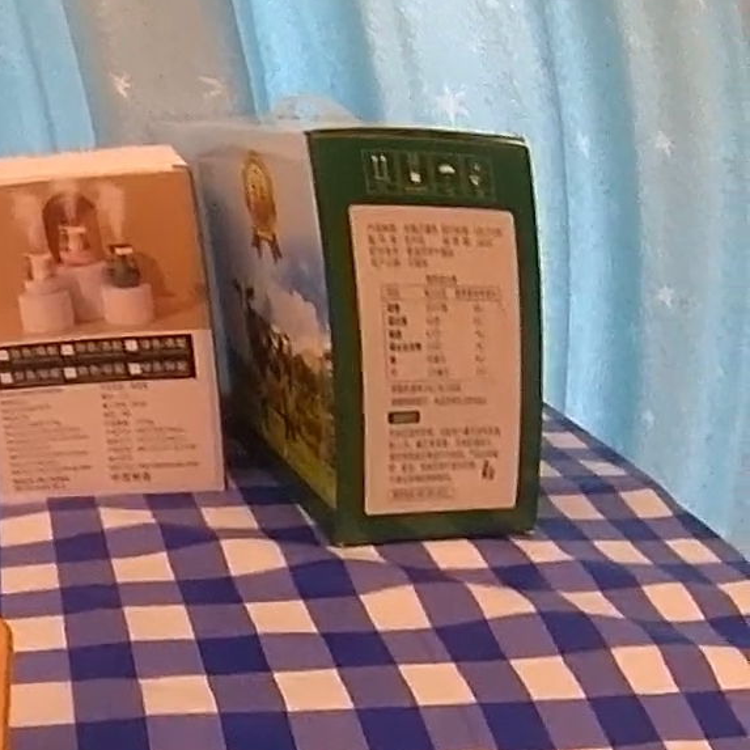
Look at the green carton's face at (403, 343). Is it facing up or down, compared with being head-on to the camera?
down

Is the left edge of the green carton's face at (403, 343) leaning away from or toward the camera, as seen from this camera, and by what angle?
25 degrees toward

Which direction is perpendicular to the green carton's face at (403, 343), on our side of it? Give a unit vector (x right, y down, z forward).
[0.39, 0.26, -0.88]

